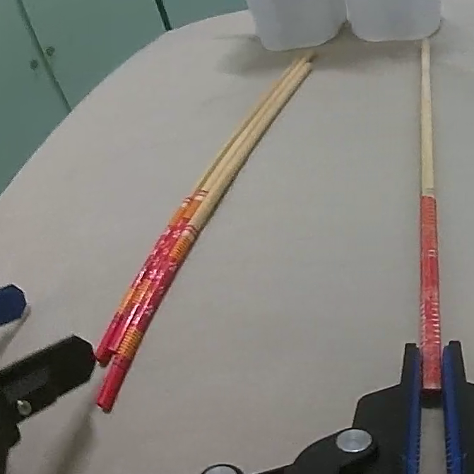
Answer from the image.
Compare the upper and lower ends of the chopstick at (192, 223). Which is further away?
The upper end.
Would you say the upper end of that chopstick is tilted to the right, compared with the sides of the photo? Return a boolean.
True
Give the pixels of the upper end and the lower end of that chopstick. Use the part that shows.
(313, 53) and (101, 409)
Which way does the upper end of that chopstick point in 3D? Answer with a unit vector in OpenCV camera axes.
(0.41, -0.75, 0.53)
